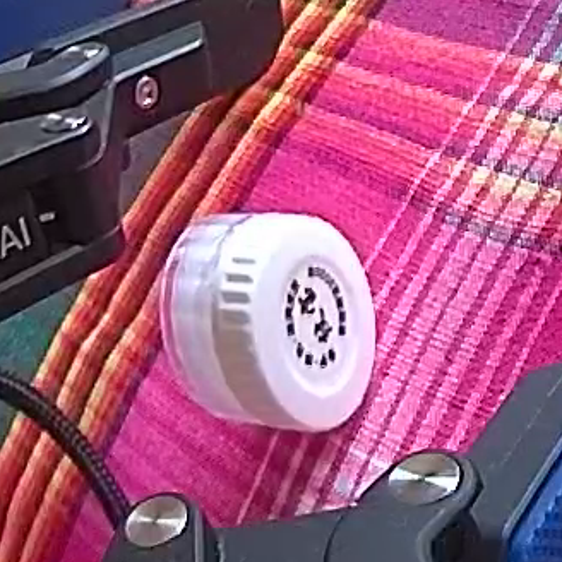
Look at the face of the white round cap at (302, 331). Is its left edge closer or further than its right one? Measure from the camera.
closer

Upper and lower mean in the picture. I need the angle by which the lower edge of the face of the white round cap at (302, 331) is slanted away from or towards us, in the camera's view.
away from us by 6°

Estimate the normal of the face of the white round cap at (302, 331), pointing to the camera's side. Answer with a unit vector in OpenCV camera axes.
(0.67, 0.06, -0.74)

